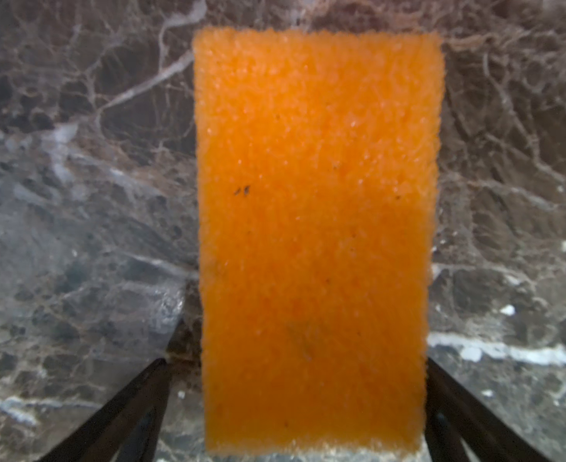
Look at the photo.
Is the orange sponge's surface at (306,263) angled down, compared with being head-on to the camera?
Yep

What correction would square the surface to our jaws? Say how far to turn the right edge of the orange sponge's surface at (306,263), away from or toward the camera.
Turn it 2 degrees toward the camera

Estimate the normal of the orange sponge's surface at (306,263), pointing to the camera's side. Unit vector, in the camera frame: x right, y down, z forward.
[0.02, 0.11, -0.99]

